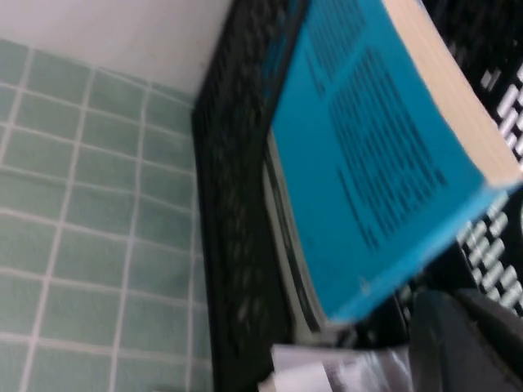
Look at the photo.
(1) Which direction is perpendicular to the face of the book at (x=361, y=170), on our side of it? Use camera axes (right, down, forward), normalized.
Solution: (-0.91, -0.03, -0.40)
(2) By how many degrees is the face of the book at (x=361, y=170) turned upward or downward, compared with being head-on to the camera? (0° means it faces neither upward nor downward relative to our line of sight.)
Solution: Up by 5°.
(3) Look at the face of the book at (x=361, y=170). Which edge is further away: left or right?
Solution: Left.
